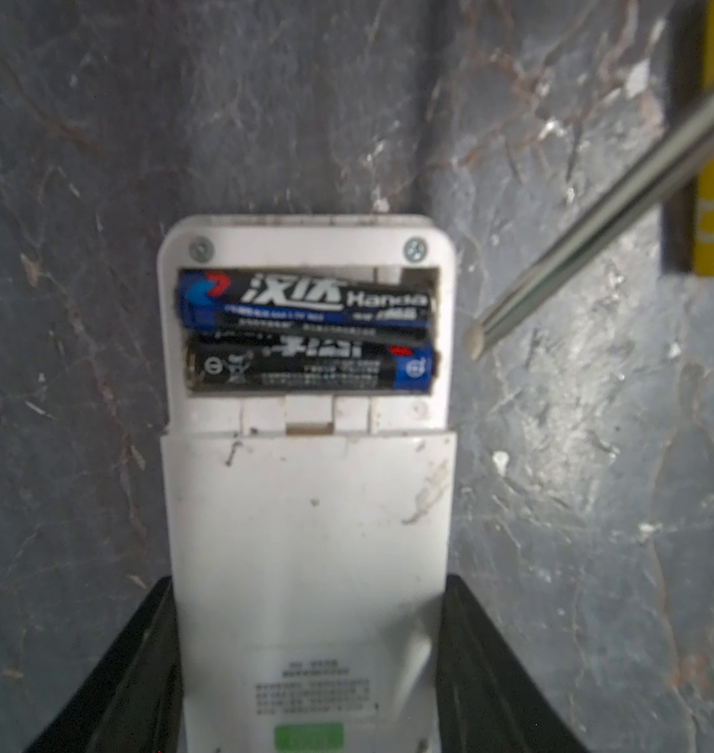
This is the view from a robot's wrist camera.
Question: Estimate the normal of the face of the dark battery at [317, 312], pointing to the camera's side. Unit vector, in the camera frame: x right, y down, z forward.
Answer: x=0.13, y=0.31, z=-0.94

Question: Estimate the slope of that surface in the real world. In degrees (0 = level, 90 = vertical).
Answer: 8°

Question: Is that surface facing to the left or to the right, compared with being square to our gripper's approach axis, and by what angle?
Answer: 0°

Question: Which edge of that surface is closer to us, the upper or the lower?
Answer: upper

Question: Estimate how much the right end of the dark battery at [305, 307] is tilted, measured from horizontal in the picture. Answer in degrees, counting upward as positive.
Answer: -7

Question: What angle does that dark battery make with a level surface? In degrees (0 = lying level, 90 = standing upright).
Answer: 8°

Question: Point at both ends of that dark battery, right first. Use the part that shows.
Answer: [433, 322] and [177, 292]

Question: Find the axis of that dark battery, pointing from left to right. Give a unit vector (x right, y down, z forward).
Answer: x=0.98, y=0.10, z=0.16

